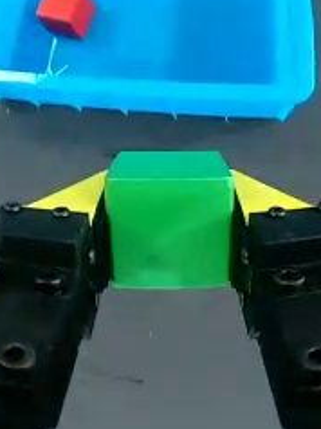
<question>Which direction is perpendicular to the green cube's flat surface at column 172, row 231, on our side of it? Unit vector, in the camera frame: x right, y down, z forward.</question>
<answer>x=-0.03, y=0.32, z=-0.95</answer>
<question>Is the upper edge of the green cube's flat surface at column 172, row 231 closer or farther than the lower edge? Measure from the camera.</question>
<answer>closer</answer>
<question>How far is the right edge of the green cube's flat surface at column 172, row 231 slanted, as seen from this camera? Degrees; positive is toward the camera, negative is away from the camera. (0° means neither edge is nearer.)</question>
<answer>0</answer>
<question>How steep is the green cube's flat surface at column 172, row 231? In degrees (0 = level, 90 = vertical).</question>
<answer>19°</answer>
